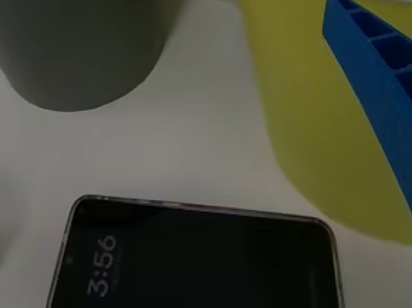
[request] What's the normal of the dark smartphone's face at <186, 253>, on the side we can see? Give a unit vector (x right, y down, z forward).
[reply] x=-0.09, y=-0.54, z=-0.84
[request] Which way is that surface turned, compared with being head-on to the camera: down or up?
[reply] Up.
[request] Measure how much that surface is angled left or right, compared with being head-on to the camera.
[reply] Left by 7°.
